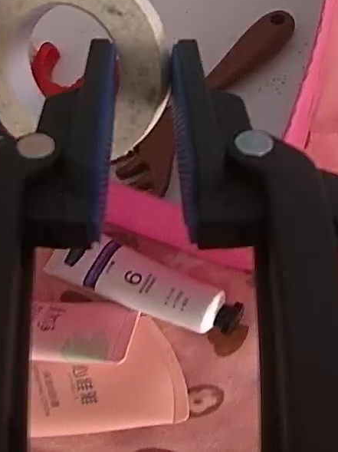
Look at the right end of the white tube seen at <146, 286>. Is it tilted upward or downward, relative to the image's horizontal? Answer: down
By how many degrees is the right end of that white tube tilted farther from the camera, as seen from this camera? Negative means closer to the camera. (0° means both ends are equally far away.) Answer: -26
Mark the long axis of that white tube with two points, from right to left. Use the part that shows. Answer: <239, 317> and <56, 246>
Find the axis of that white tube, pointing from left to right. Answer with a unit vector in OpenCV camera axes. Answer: (0.86, 0.29, -0.43)
